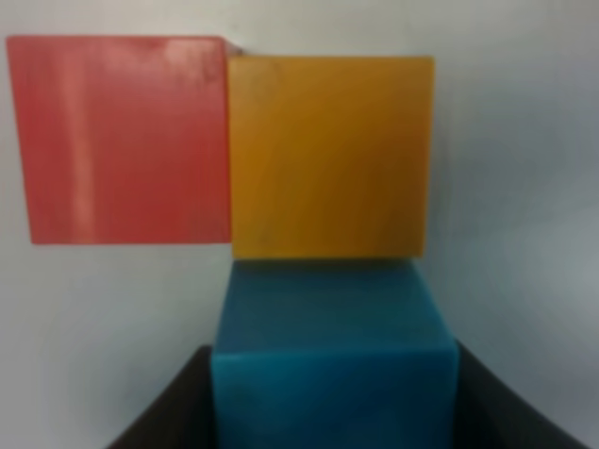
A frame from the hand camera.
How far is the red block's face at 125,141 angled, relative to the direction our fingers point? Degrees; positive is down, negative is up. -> -8
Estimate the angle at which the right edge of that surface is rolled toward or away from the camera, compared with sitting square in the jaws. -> 2 degrees away.
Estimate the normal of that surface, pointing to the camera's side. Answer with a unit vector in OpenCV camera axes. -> (0.07, 0.26, -0.96)
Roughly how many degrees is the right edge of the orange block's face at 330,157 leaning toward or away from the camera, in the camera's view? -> 5 degrees away.
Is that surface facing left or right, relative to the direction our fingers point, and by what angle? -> 1 degree right.
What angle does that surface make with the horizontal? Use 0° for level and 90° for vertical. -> 2 degrees.
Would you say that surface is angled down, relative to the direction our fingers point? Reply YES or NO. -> NO
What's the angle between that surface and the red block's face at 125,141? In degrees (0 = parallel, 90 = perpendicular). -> 2 degrees.
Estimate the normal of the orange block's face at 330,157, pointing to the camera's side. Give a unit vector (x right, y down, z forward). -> (0.04, 0.24, -0.97)
